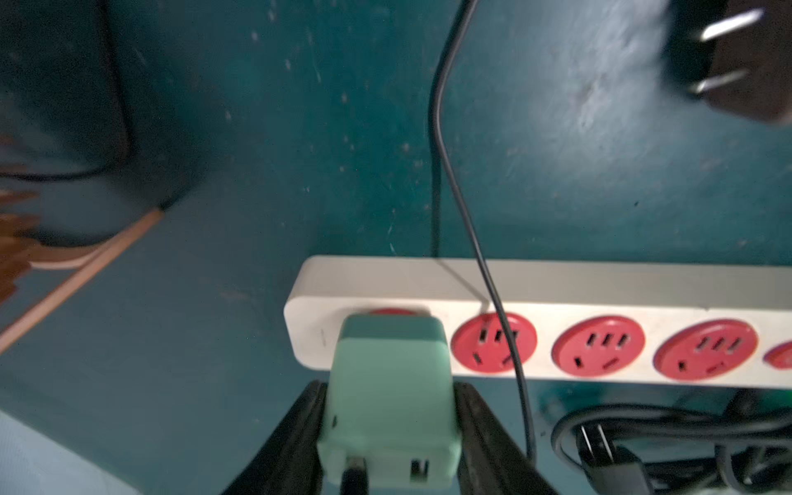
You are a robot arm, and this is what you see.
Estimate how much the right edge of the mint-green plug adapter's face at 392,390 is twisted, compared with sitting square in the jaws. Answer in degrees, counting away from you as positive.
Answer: 1
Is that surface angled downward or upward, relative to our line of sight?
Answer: Up.
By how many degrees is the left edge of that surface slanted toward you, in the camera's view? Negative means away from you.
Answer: 1
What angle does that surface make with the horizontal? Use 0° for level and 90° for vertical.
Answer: 89 deg.
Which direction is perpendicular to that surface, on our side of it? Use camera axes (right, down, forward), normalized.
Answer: (0.03, -0.78, -0.62)
